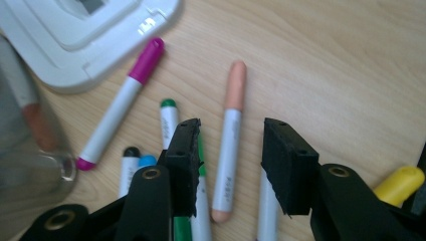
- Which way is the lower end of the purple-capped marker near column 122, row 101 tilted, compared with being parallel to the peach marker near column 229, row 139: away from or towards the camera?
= away
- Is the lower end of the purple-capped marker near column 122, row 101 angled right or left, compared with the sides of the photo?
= left
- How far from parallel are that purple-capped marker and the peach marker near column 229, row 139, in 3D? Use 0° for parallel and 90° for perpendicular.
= 20 deg
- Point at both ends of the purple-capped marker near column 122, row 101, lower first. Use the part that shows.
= column 81, row 169 and column 161, row 39
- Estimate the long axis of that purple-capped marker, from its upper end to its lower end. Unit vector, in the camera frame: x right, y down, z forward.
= (-0.46, 0.87, -0.17)
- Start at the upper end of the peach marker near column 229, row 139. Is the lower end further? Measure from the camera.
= no
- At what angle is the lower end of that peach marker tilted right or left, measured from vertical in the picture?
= left by 6 deg
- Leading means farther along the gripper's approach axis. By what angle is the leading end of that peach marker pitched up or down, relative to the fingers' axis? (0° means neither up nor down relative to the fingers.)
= up by 59 deg
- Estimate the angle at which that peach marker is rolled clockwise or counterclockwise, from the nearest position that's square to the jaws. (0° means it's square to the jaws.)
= clockwise by 8 deg
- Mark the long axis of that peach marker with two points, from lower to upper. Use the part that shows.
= column 220, row 222 and column 238, row 60
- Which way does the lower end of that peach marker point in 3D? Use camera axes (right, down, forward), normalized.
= (-0.13, 0.97, -0.22)
